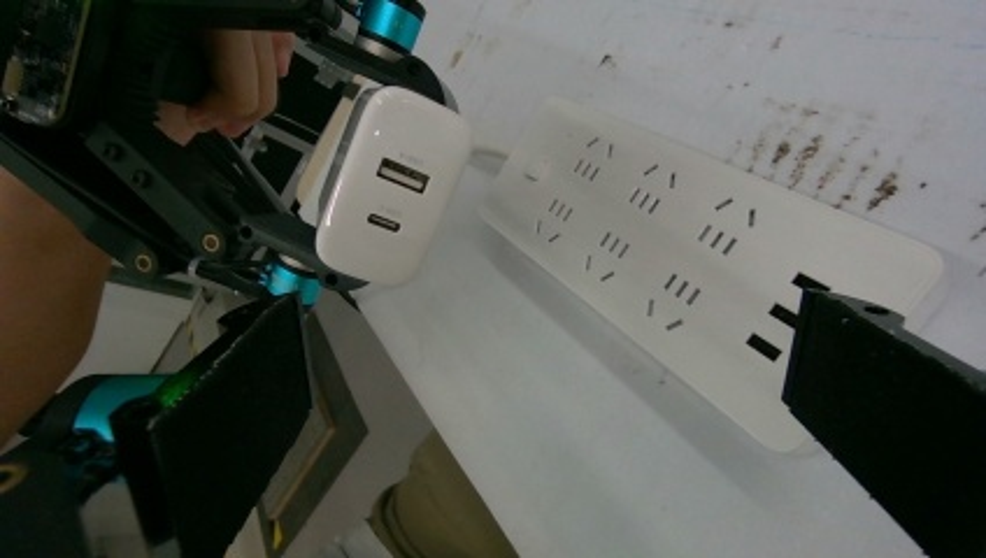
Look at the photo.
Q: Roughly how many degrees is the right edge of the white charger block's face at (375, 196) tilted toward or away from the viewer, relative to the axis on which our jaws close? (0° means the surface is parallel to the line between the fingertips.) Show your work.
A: Normal (right, down, forward): x=0.20, y=0.30, z=-0.93
Line between the fingertips: x=1.00, y=0.01, z=0.01
Result: Away by 11 deg.
